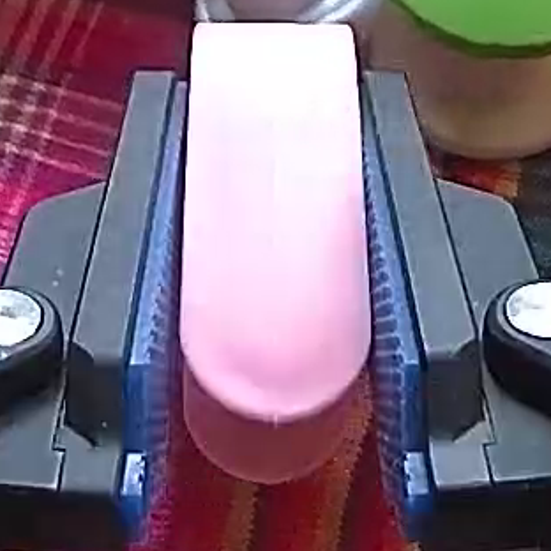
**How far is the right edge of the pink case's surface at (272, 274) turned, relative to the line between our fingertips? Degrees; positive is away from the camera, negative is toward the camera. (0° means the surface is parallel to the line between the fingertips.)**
-8

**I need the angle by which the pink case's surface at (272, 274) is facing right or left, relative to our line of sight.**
7° left

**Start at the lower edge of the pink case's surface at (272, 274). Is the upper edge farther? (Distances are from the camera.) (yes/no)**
Yes

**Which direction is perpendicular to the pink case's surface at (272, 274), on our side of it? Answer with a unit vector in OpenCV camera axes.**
[-0.12, -0.27, -0.96]

